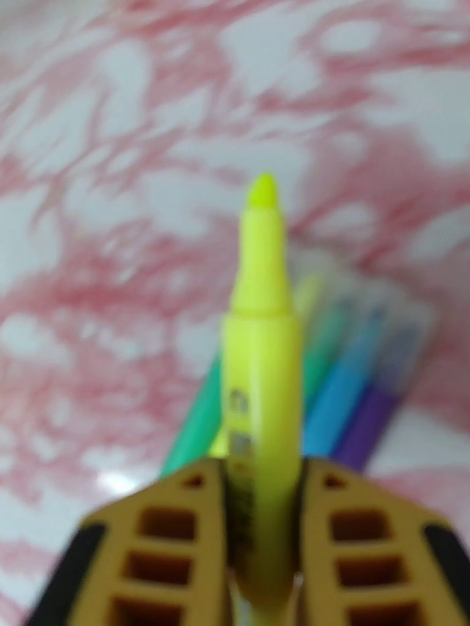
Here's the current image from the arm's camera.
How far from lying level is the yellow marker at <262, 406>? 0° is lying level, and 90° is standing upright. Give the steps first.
Ends: upper <260, 174>; lower <265, 625>
Axis, lower to upper (right, down, forward): [-0.01, -1.00, -0.09]
Up: [-0.34, -0.12, -0.93]
Result: 12 degrees
